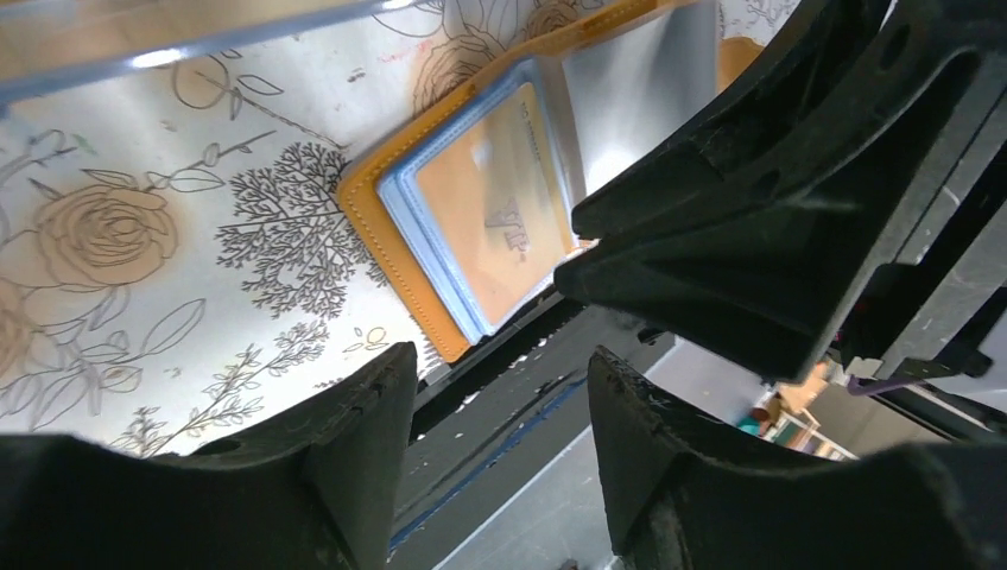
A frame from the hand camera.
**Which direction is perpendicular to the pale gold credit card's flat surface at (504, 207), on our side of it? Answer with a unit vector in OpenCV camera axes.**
x=0.65, y=0.43, z=-0.63

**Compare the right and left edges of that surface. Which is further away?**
the right edge

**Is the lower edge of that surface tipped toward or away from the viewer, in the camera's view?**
away from the viewer

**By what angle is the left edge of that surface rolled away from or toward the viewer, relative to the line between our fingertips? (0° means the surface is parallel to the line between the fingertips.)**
41 deg toward the viewer

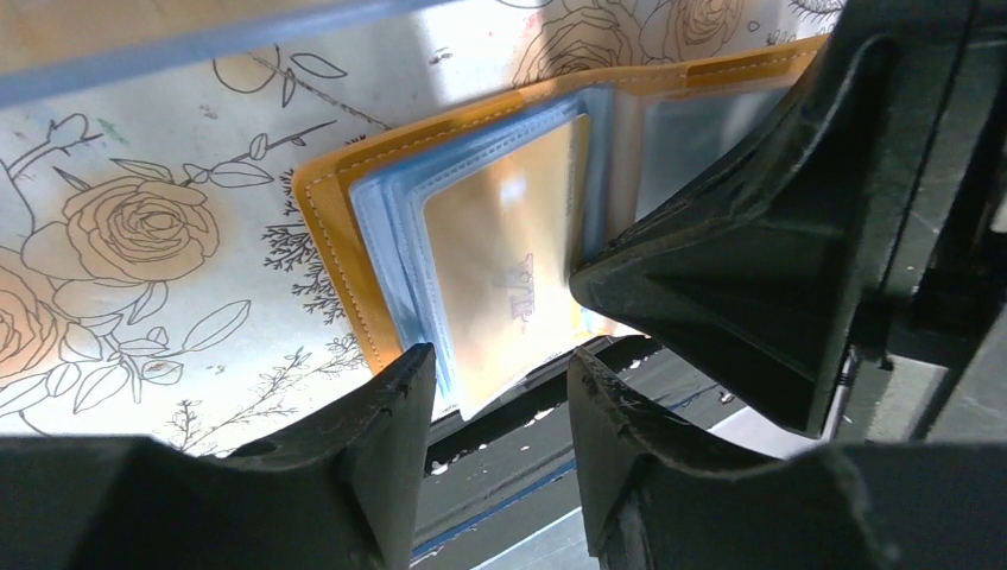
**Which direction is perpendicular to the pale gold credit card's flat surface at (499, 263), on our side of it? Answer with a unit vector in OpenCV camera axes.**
x=0.53, y=0.52, z=-0.67

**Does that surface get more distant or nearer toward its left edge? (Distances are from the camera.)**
nearer

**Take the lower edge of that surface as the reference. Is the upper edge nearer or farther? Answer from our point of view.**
nearer

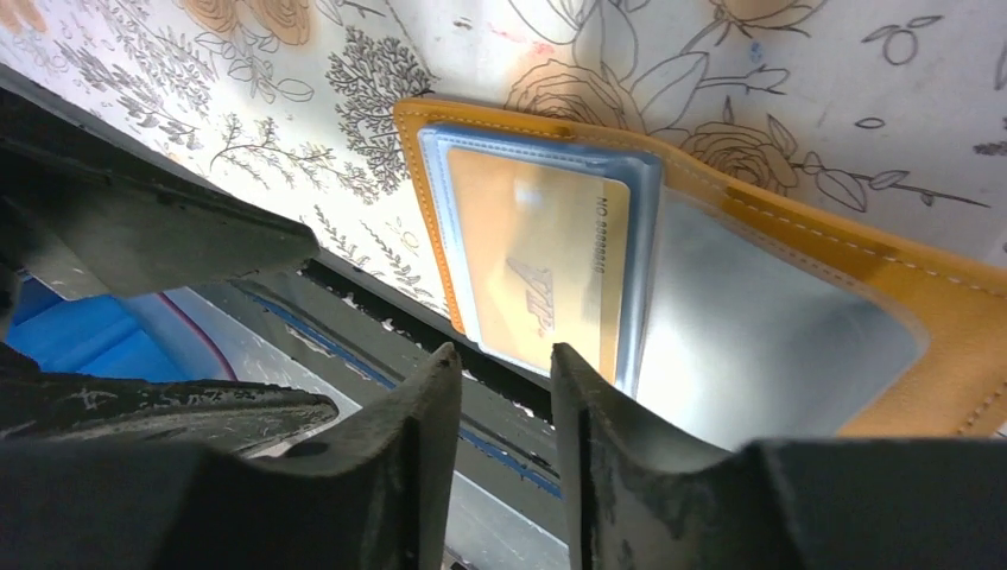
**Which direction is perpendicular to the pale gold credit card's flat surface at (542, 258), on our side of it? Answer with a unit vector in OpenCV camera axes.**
x=-0.53, y=0.60, z=-0.60

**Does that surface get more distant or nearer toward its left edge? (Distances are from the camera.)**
more distant

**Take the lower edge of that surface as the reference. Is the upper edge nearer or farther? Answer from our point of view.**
nearer

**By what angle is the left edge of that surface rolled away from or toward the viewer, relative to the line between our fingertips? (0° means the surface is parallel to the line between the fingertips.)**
31 deg away from the viewer

